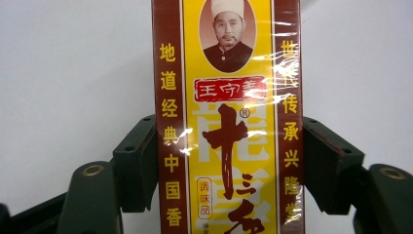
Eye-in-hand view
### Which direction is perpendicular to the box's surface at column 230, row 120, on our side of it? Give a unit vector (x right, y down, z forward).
x=0.01, y=0.04, z=-1.00

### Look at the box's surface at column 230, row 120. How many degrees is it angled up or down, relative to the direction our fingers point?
15° up

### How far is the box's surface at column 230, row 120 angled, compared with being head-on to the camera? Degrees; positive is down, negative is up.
3

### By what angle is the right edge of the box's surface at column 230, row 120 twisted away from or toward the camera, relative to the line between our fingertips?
1° away

